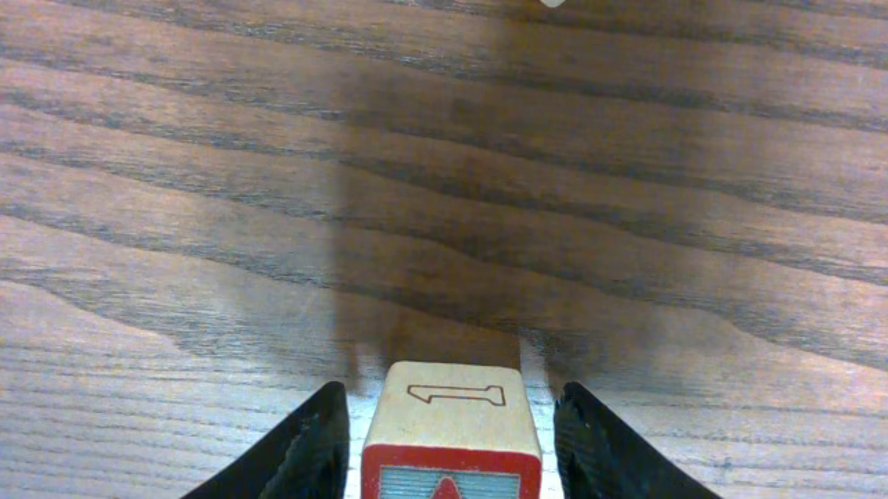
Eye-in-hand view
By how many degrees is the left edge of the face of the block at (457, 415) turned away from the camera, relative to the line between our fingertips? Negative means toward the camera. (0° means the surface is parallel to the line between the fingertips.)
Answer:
-2
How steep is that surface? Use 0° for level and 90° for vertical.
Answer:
89 degrees.
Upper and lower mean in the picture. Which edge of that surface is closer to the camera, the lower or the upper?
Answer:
The lower edge.
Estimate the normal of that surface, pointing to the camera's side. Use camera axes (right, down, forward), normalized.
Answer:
x=0.05, y=-0.98, z=-0.21
